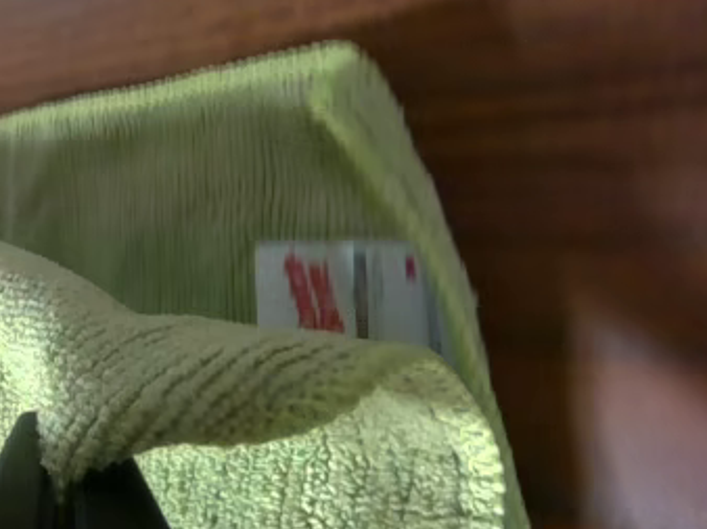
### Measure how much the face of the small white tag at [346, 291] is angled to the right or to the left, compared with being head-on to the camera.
26 degrees left

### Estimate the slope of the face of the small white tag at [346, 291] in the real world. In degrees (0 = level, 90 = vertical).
5 degrees

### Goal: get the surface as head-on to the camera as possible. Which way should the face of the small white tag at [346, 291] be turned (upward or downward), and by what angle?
0 degrees

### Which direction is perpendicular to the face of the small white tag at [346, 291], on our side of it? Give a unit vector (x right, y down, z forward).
[-0.43, -0.03, -0.90]

